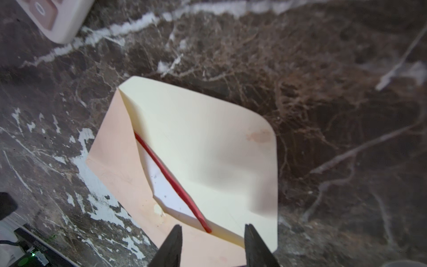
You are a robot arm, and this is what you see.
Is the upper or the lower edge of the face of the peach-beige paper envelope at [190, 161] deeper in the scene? The lower edge.
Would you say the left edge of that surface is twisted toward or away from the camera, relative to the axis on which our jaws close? Away from the camera.
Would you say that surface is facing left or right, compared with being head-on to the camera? Left.
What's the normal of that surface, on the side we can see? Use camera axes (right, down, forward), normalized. x=-0.30, y=0.35, z=-0.89
